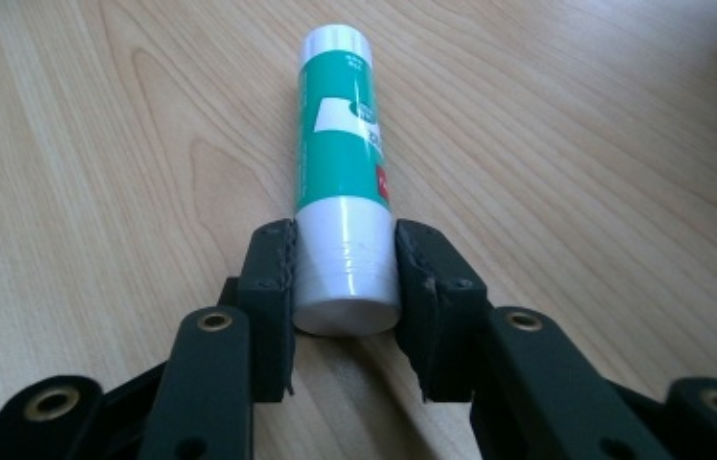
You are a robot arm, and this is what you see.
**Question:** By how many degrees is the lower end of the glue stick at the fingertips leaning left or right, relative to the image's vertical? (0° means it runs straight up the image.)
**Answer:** 4° right

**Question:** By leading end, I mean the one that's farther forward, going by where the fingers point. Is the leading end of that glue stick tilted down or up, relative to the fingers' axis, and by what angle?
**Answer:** 41° up

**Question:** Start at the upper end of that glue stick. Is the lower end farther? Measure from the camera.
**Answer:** No

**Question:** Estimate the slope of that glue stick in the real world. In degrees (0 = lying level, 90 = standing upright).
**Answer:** 0°

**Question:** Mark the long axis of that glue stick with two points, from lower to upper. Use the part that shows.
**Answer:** (353, 335) and (332, 25)

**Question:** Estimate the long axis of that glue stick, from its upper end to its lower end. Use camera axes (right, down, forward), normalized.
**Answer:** (0.07, 0.85, -0.51)

